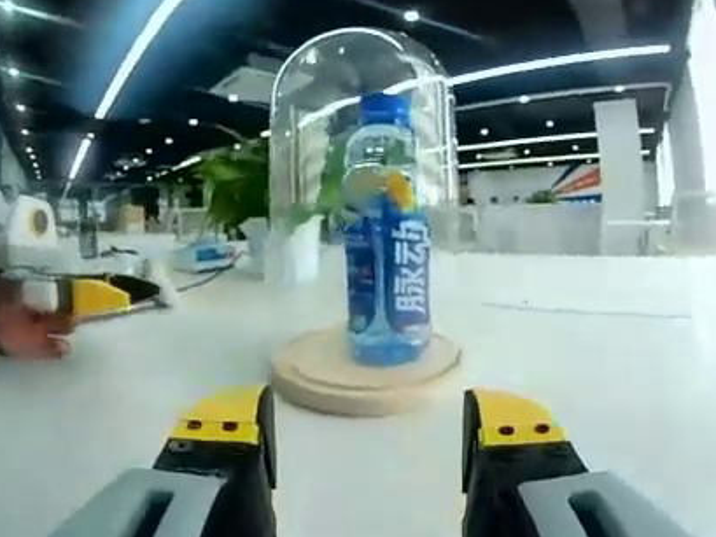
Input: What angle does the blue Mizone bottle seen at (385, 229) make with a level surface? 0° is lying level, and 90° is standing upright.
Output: 88°
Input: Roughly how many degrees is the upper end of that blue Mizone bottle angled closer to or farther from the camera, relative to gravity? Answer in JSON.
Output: {"direction": "none", "degrees": 0}
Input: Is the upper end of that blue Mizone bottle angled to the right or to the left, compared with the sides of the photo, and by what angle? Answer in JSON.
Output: {"direction": "left", "degrees": 3}
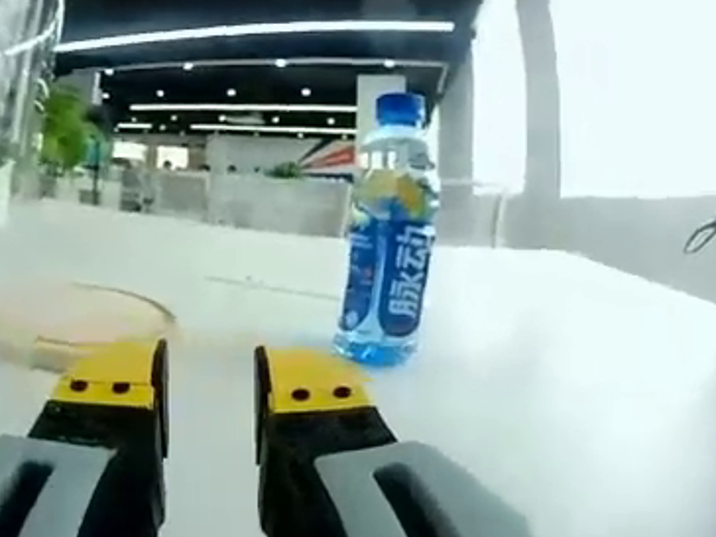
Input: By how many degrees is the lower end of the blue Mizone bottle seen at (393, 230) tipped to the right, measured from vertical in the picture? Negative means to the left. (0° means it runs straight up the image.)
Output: -5
